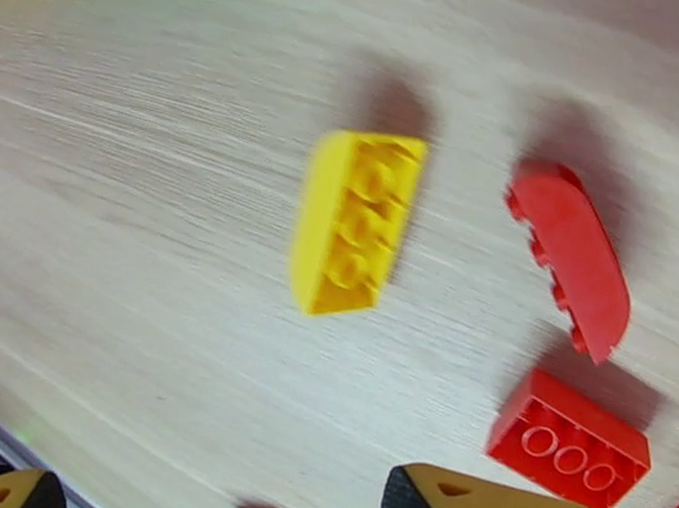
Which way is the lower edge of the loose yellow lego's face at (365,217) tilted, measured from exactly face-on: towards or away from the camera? away from the camera
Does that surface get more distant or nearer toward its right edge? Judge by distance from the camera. more distant
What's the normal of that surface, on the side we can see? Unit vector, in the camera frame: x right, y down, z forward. (0.54, 0.43, -0.72)
